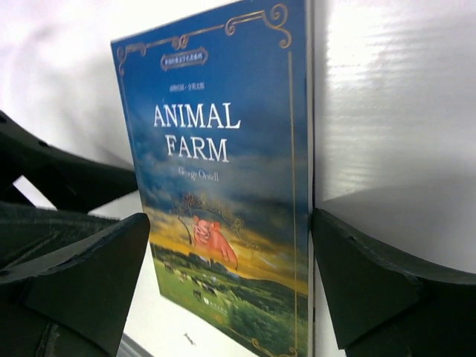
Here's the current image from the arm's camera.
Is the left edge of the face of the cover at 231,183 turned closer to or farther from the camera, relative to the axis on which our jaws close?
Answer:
farther from the camera
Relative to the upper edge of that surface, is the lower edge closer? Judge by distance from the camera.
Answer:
nope
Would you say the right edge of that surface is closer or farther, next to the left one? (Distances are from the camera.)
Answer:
closer
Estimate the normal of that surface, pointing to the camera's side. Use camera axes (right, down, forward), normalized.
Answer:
[-0.61, 0.29, -0.74]
